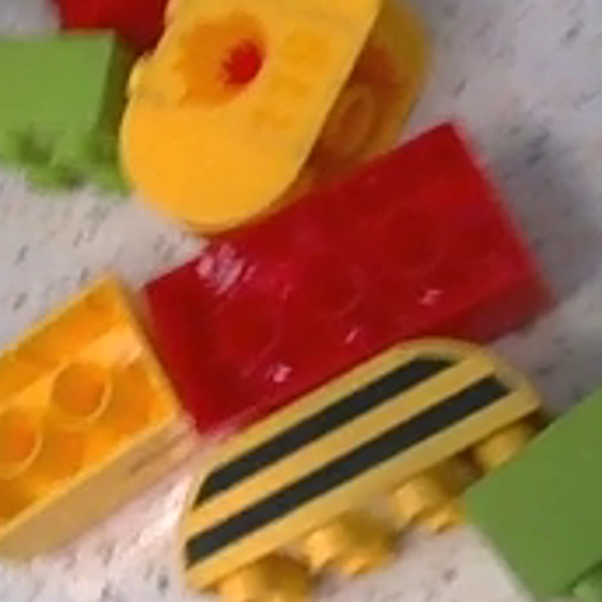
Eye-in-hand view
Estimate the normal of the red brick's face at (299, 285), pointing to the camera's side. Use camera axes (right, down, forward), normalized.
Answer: x=-0.32, y=-0.19, z=-0.93
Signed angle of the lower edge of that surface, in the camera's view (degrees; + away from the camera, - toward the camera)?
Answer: -12
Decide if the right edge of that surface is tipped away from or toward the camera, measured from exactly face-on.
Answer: toward
